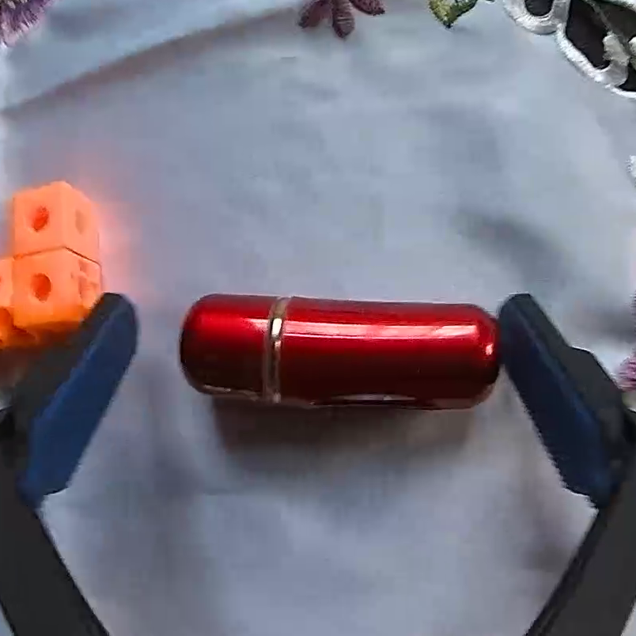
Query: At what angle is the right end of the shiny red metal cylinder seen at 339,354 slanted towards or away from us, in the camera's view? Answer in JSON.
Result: {"direction": "towards", "degrees": 3}
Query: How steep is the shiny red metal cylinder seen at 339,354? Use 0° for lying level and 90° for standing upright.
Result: 1°
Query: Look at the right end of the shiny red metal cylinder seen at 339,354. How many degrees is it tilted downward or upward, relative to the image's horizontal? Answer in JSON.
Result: {"direction": "down", "degrees": 2}
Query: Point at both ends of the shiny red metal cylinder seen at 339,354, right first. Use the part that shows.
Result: 499,353 and 180,341
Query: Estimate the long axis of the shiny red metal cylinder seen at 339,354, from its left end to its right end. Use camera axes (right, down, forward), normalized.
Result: [0.99, 0.04, -0.09]
